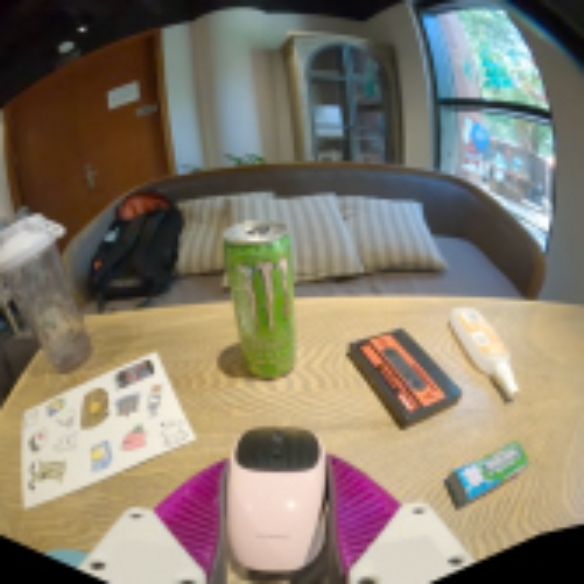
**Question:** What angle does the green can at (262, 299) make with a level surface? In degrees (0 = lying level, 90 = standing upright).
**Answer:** 89 degrees

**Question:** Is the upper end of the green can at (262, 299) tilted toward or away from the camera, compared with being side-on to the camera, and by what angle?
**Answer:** 31 degrees toward

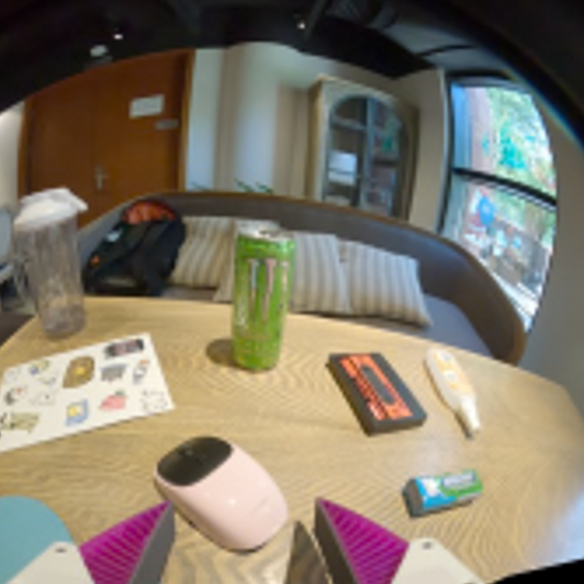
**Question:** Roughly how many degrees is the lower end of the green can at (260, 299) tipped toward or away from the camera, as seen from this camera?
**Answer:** 25 degrees away

